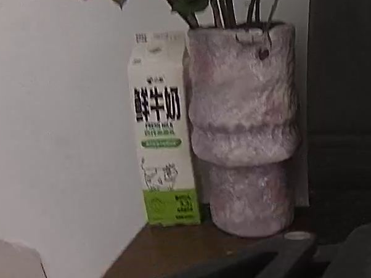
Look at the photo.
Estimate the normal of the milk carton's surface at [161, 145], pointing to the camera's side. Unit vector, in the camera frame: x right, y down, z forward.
(-0.14, 0.28, -0.95)
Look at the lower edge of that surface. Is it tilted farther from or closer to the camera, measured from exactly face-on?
Farther
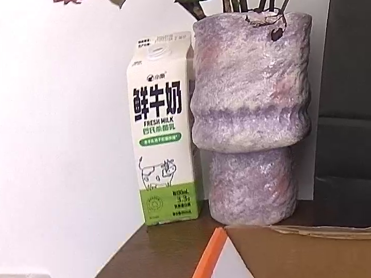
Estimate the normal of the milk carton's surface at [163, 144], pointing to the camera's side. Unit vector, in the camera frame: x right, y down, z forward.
(-0.17, 0.20, -0.97)
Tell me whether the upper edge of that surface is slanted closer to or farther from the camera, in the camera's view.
Closer
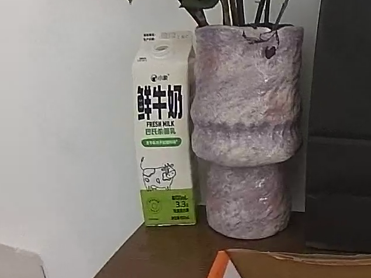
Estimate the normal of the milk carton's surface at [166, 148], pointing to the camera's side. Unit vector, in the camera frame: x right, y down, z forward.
(-0.16, 0.24, -0.96)
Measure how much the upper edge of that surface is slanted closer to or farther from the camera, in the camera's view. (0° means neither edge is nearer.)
Closer by 15 degrees
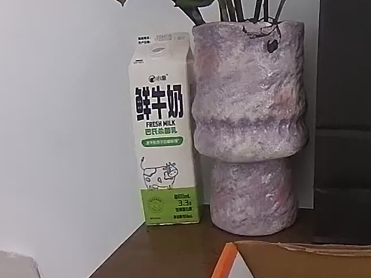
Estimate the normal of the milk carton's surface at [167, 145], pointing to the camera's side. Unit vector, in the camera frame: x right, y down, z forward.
(-0.17, 0.22, -0.96)
